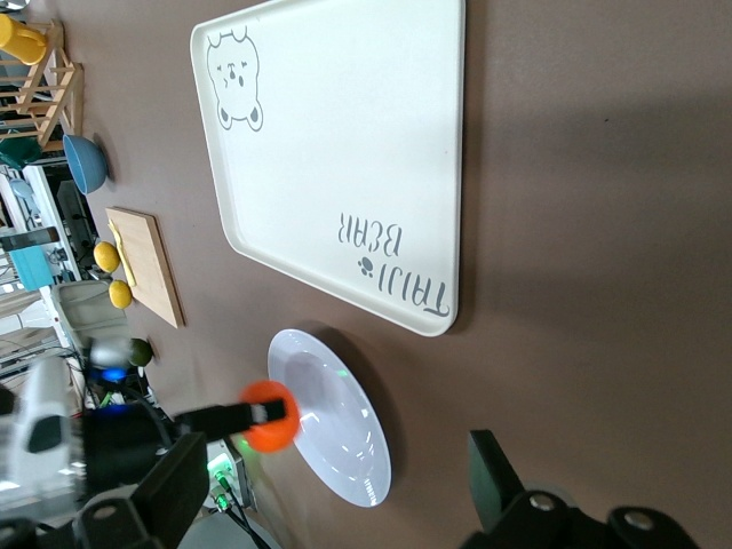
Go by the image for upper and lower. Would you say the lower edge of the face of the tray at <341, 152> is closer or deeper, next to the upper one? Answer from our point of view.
Deeper
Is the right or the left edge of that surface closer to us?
The right edge
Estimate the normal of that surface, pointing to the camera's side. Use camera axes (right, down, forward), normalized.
x=-0.73, y=0.30, z=-0.61
